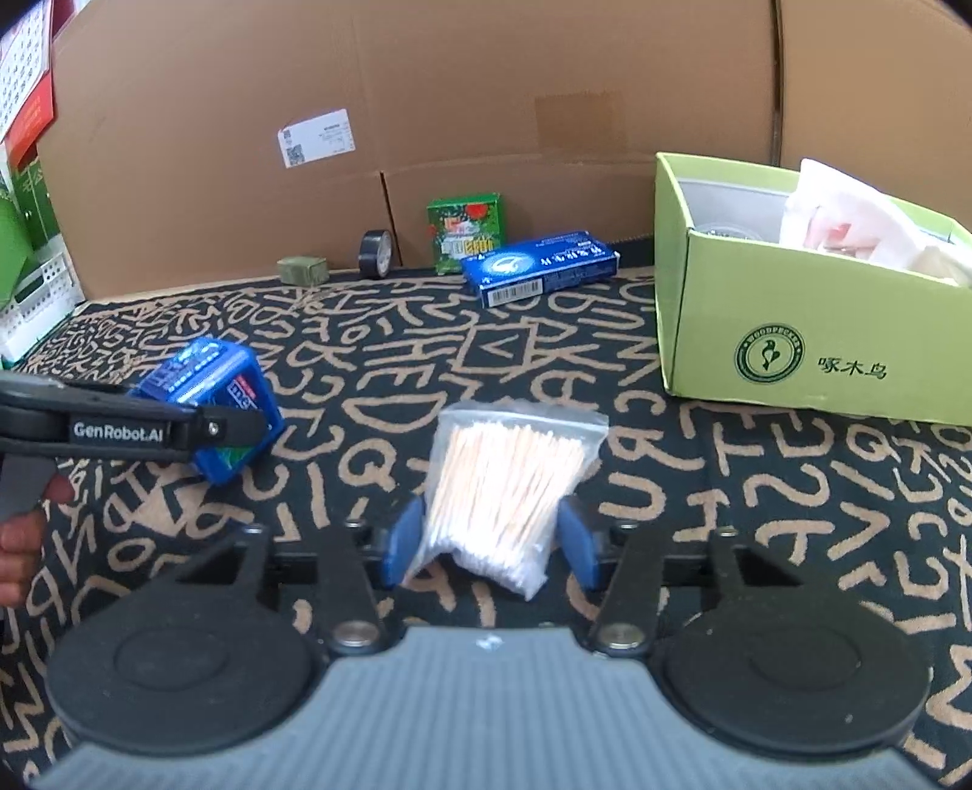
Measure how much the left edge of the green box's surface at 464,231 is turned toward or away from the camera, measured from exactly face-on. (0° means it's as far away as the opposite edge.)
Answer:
Away by 14°
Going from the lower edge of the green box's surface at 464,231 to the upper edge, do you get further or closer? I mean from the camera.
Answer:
Closer
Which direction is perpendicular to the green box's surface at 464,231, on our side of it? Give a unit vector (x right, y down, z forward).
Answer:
[-0.19, 0.55, -0.81]
